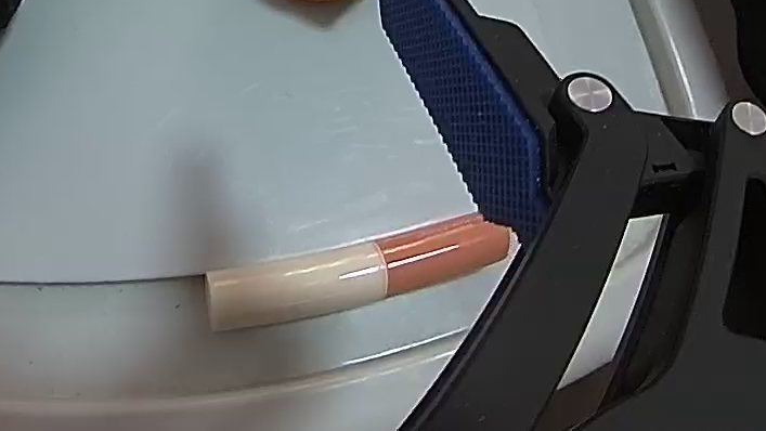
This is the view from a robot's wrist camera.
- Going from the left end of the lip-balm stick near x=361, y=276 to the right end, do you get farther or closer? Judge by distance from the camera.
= Farther.
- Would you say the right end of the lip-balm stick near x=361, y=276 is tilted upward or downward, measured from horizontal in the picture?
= Up.
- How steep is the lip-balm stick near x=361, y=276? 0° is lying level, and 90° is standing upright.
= 6°.
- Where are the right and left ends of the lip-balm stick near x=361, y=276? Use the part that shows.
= x=510, y=228 and x=207, y=306
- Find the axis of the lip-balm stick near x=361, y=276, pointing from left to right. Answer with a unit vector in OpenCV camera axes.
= (0.94, -0.22, 0.25)
